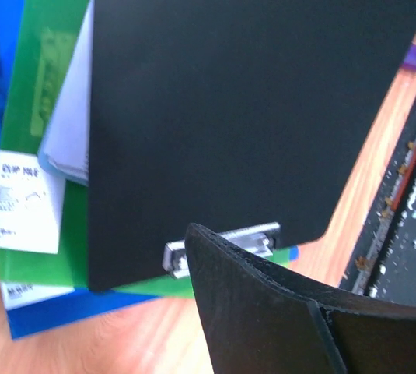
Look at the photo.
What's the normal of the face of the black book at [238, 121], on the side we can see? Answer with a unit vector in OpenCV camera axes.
x=0.53, y=0.49, z=-0.69
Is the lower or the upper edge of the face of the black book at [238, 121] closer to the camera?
upper
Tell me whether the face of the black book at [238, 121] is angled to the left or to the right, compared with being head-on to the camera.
right
